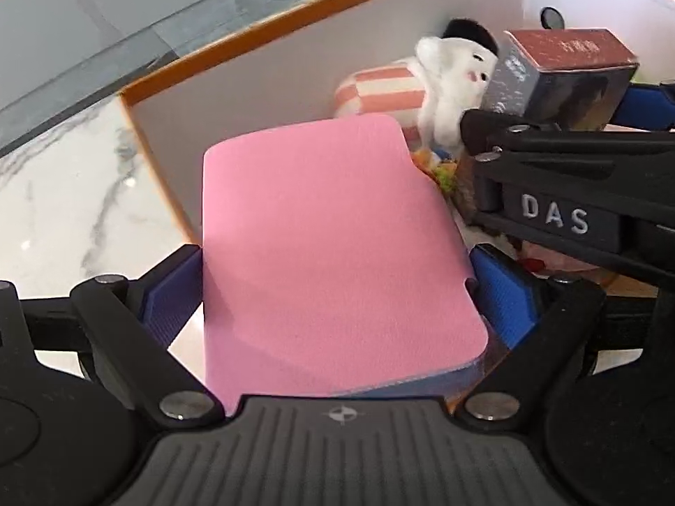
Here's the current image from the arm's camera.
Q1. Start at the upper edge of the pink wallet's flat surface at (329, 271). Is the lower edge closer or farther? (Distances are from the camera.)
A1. closer

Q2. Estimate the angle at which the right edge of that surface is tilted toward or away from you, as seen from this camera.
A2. 4 degrees toward me

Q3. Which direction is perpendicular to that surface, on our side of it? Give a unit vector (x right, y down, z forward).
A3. [-0.06, -0.37, -0.93]

